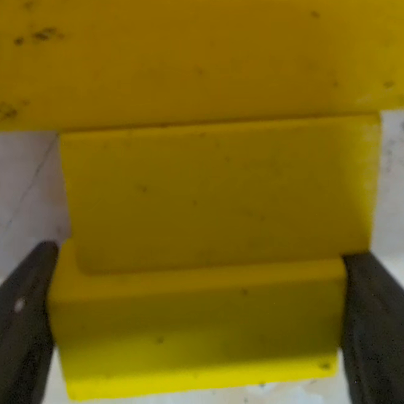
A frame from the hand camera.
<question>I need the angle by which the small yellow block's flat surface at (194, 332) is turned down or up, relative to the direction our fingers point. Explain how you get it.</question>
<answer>Normal (right, down, forward): x=0.06, y=0.64, z=-0.76
Fingers: x=-0.01, y=-0.74, z=0.67
Result: 8 deg up</answer>
